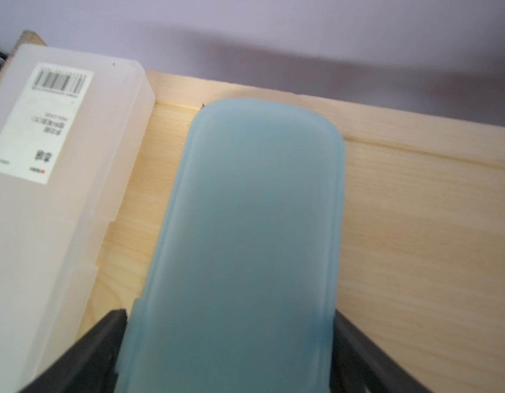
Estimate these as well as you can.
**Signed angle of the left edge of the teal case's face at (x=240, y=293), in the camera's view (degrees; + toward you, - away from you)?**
4

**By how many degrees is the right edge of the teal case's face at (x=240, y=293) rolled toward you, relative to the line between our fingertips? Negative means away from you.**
3

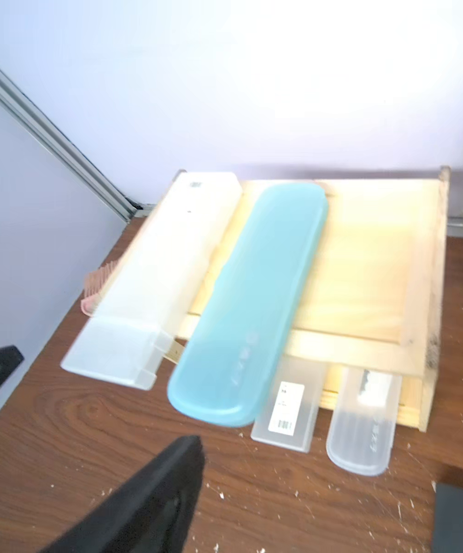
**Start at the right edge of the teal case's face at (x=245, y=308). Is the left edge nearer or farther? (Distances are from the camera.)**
farther

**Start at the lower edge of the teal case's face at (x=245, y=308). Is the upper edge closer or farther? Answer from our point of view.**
farther

